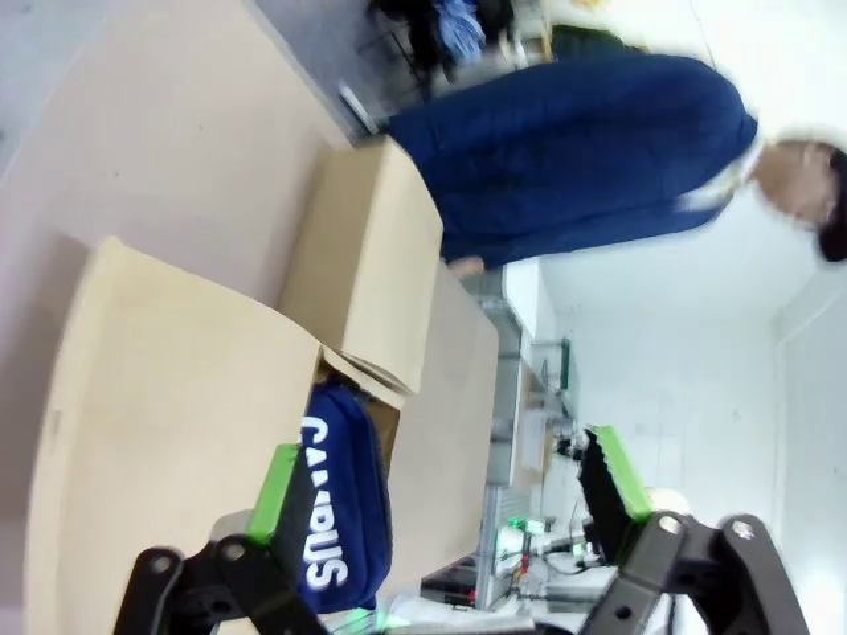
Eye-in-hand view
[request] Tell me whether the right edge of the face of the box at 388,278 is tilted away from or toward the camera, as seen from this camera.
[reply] Away
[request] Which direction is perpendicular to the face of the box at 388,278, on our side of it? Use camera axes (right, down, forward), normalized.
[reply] [0.91, 0.01, -0.40]
